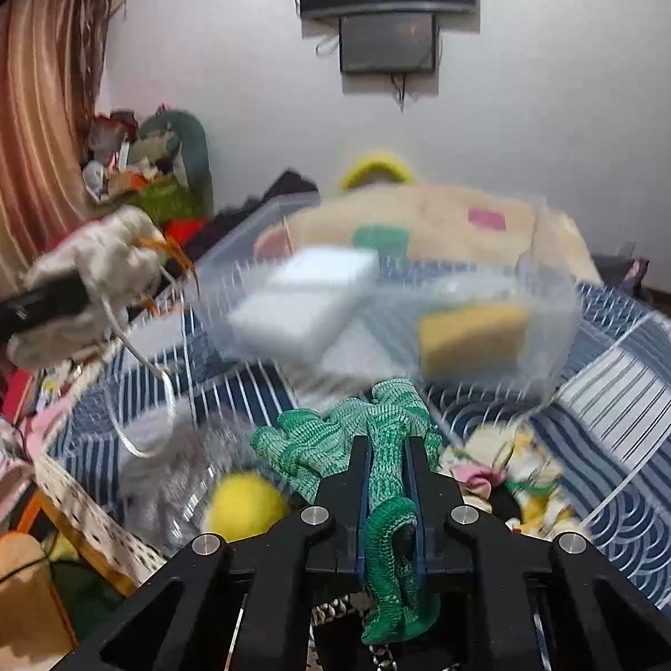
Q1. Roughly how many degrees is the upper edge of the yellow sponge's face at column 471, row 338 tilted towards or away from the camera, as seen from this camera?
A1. 46° towards the camera.

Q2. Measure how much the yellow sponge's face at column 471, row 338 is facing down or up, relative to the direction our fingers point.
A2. 37° down.

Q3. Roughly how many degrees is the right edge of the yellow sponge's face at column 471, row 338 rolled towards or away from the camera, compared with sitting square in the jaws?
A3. 15° towards the camera.

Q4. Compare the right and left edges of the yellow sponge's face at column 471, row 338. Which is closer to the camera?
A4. The right edge.

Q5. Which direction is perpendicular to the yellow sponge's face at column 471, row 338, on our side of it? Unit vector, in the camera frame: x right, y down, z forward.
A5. [-0.34, 0.71, -0.61]

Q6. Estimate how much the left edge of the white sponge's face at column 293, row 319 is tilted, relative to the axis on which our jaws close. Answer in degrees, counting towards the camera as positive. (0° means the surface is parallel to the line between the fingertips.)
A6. -14

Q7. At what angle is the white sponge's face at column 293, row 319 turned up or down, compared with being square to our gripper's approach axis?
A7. 37° down.

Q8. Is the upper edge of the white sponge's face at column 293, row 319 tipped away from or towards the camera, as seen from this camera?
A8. Towards the camera.

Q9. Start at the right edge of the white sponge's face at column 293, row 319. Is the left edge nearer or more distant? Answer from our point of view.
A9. More distant.

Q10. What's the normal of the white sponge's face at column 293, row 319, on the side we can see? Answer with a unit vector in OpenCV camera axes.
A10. [-0.33, 0.70, -0.63]

